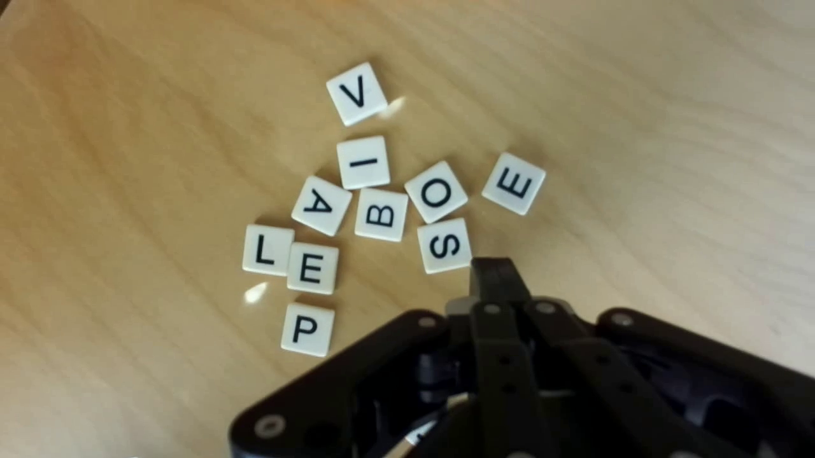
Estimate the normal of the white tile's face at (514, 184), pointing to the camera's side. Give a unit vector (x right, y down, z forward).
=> [-0.03, 0.01, -1.00]
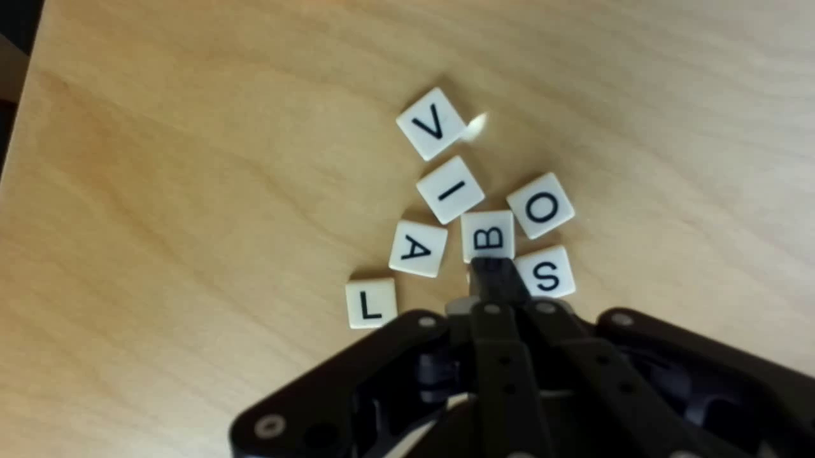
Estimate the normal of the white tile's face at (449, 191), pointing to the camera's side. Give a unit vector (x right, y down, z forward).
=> [-0.03, 0.20, -0.98]
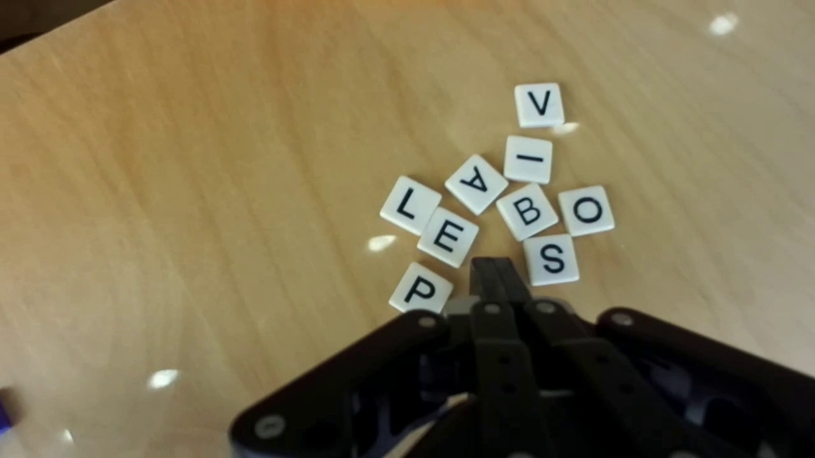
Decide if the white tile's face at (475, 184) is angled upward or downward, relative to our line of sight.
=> up
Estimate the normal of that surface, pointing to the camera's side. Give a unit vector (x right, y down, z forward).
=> [0.04, -0.20, -0.98]
